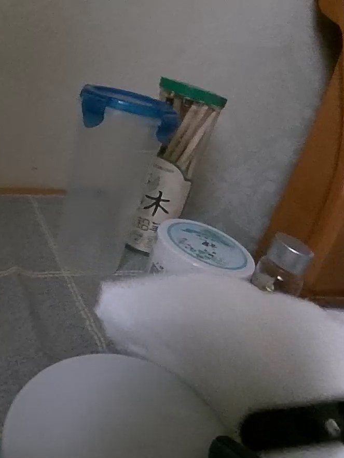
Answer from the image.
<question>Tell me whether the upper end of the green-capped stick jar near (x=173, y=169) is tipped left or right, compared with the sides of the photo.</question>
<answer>Right.</answer>
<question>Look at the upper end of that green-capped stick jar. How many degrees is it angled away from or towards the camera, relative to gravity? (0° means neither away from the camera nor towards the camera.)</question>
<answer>Away by 5°.</answer>
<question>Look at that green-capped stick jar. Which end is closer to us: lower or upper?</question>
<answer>Upper.</answer>
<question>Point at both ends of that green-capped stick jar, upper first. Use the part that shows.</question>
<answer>(x=211, y=91) and (x=135, y=249)</answer>
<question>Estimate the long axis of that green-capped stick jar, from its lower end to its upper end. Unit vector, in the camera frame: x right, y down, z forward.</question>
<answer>[0.44, -0.84, -0.31]</answer>
